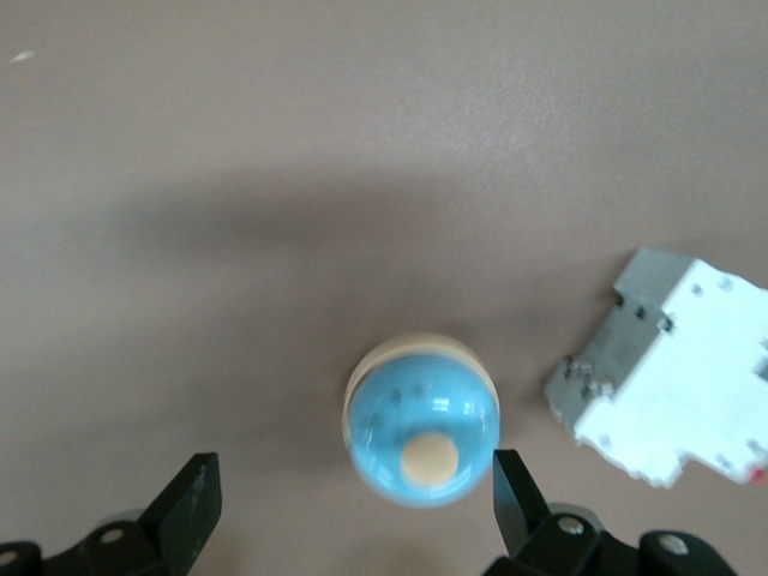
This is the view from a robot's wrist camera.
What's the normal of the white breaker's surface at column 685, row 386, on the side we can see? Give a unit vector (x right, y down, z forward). (-0.01, 0.21, -0.98)
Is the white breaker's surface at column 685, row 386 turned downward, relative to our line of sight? Yes
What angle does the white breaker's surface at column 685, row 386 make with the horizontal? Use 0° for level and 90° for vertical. 2°
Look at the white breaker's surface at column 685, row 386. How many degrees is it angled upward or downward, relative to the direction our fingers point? 5° down
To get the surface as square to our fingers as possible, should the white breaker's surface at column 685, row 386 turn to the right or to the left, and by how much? Turn it 1° right
